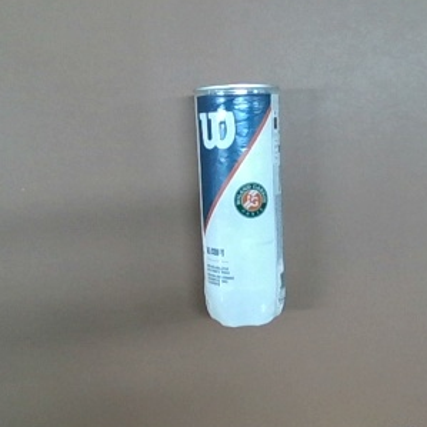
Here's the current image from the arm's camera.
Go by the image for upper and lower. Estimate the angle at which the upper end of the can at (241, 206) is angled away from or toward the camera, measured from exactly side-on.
9 deg toward the camera.
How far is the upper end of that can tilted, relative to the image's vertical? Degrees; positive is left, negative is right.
3
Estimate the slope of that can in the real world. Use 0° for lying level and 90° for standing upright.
1 deg.
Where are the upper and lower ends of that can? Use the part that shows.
(235, 85) and (248, 325)
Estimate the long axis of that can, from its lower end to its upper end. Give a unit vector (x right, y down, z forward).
[-0.06, -0.98, -0.17]
